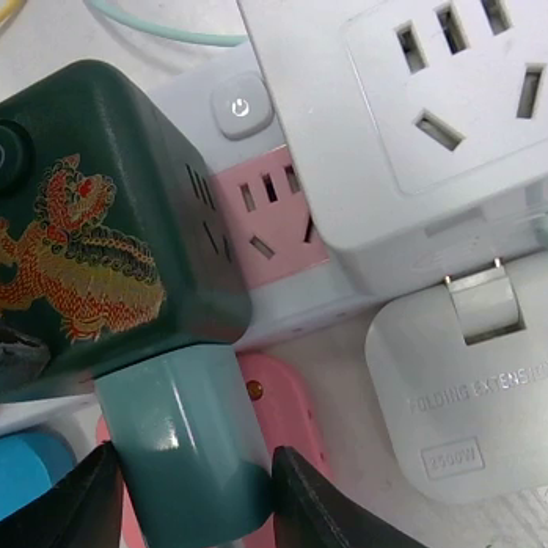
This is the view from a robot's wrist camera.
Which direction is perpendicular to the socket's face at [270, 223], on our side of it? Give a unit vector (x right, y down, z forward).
[-0.11, -0.11, -0.99]

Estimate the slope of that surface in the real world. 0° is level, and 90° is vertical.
7 deg

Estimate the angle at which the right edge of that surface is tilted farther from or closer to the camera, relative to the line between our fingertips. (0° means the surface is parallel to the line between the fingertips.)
13 deg closer to the camera

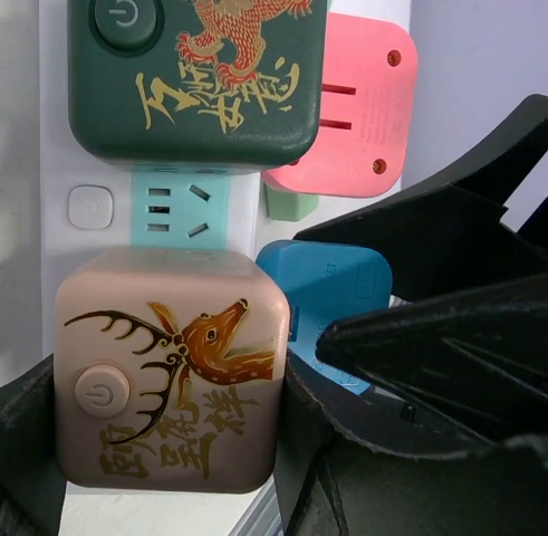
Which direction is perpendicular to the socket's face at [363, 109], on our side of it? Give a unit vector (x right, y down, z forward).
[0.30, 0.11, -0.95]

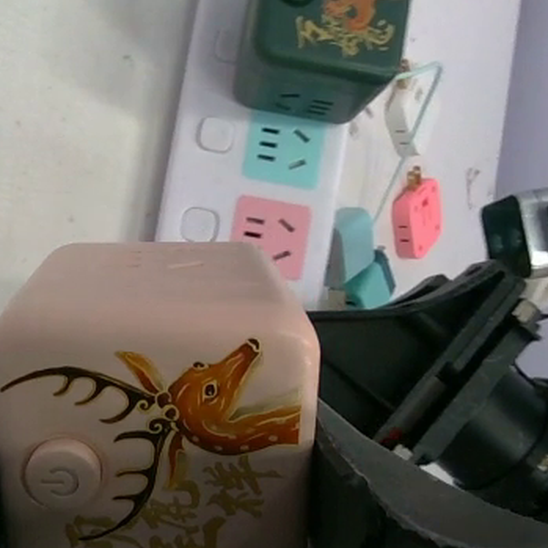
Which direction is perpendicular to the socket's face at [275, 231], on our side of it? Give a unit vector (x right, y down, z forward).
[0.08, 0.03, -1.00]

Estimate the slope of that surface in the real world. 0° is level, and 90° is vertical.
52 deg

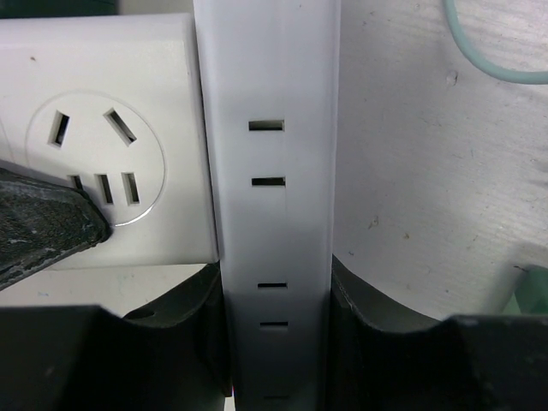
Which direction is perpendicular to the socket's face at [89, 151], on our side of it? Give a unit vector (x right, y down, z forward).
[0.03, 0.31, -0.95]

